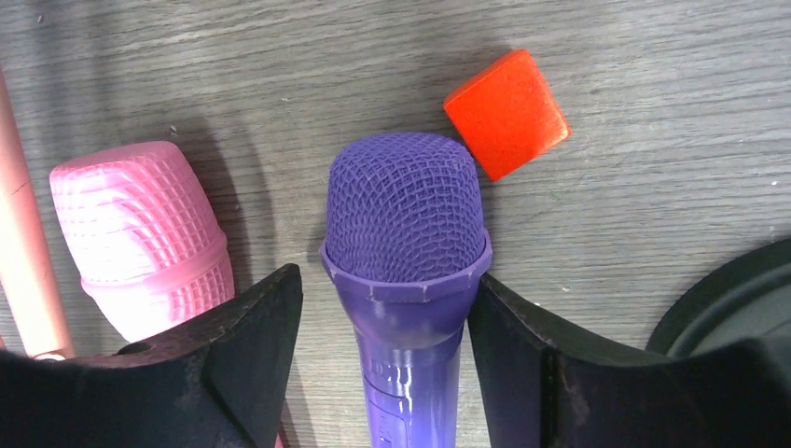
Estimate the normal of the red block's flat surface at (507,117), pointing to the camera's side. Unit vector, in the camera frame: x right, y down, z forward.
[-0.15, 0.40, -0.91]
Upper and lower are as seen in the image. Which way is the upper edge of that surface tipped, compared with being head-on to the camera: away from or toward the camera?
Toward
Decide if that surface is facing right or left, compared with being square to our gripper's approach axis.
Left
